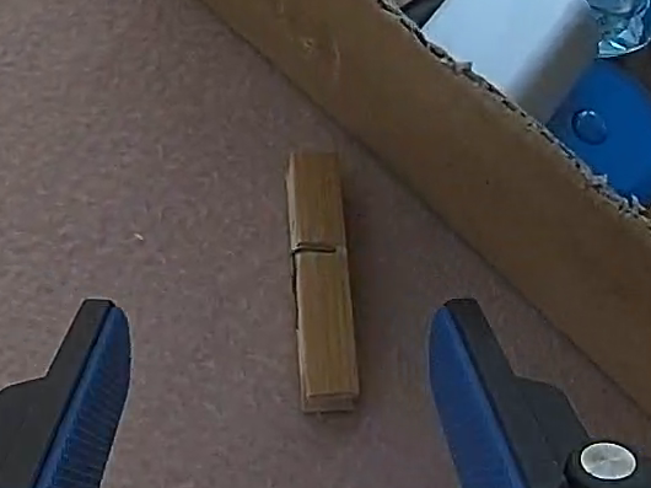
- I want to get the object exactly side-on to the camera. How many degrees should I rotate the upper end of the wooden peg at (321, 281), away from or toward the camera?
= turn it toward the camera by 20°
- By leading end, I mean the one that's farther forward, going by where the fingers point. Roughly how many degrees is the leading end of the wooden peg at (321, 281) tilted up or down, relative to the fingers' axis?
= up by 43°
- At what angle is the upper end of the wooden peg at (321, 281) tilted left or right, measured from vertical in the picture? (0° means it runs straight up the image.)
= left by 4°
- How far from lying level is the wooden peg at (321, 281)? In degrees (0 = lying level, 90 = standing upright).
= 0°
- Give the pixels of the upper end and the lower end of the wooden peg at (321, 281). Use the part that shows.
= (312, 148) and (330, 413)
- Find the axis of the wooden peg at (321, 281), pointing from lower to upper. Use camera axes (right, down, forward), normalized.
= (-0.07, -0.93, 0.37)
